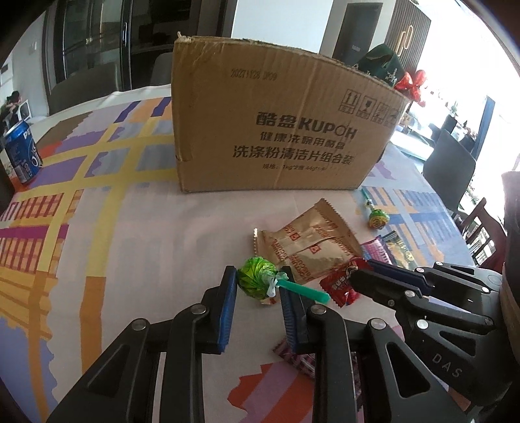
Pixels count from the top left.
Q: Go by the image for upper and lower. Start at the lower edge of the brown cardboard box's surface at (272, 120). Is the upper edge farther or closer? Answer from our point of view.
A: closer
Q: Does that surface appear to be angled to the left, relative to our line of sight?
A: no
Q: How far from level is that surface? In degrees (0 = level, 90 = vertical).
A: 88 degrees
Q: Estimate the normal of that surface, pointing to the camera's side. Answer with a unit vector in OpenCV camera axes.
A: x=0.20, y=0.79, z=-0.58
